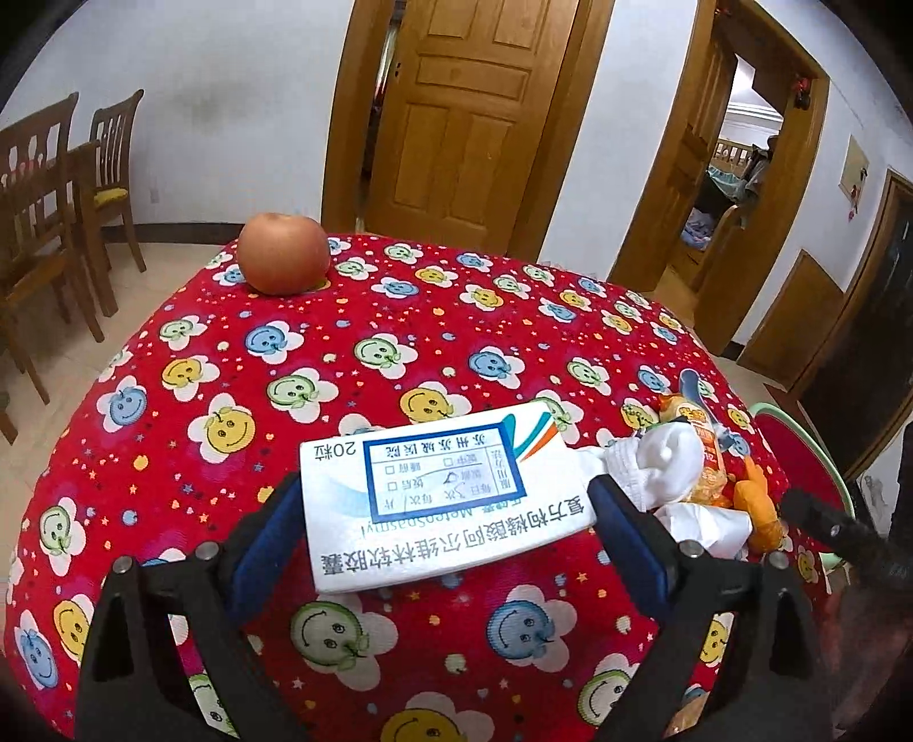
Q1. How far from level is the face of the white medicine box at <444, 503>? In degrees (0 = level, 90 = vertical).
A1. 13 degrees

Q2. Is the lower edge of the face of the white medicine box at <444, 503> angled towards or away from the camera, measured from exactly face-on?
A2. towards

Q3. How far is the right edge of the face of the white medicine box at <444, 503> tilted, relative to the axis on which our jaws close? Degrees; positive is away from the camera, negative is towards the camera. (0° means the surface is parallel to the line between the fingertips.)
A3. 5

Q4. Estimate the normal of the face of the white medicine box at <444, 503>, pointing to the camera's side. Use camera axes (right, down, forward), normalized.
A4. (0.11, -0.60, -0.79)

